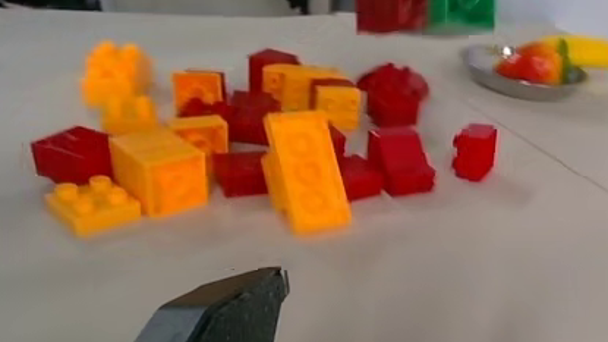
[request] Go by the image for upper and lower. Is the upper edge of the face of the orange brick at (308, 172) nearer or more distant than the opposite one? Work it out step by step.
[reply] Normal (right, down, forward): x=0.31, y=-0.28, z=-0.91
Result: More distant
